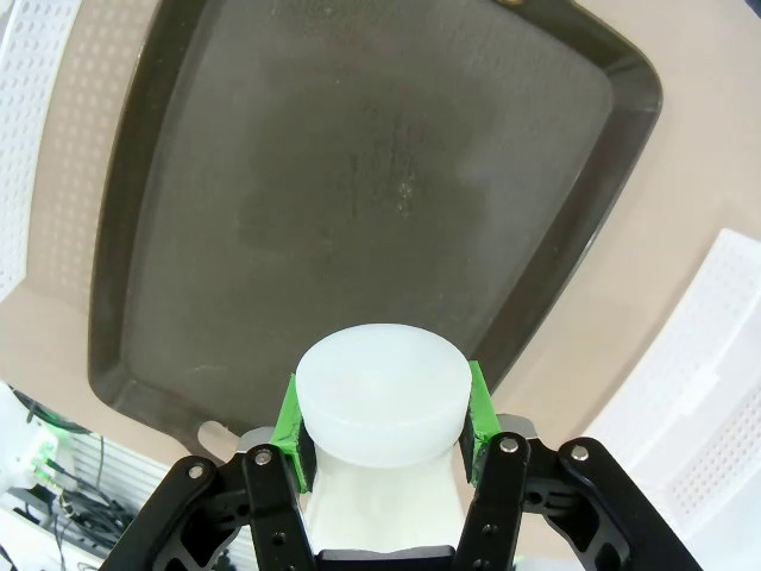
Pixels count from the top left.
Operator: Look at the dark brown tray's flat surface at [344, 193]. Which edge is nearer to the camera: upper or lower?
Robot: upper
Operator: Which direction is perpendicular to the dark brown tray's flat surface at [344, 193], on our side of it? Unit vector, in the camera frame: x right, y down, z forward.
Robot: (0.01, 0.42, -0.91)
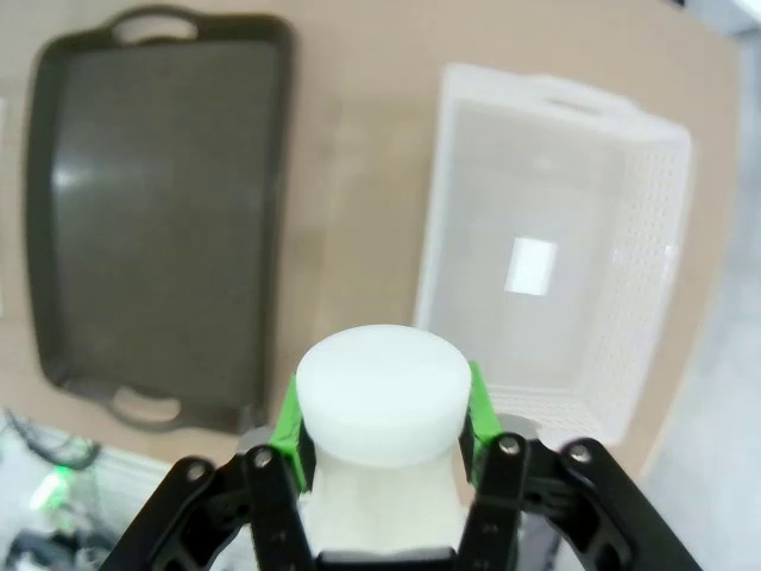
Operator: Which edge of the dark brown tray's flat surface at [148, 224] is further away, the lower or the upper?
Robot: lower
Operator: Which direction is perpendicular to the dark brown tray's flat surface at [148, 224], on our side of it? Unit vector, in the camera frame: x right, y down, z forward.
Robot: (0.02, 0.27, -0.96)
